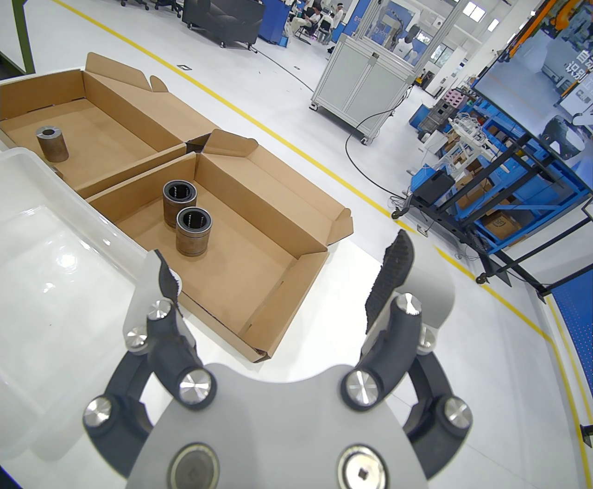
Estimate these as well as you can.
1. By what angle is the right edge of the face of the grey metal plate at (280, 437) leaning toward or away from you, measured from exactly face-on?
0 degrees.
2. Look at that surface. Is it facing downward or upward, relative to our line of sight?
Upward.
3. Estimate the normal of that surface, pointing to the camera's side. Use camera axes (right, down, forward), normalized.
x=0.05, y=-0.79, z=-0.62
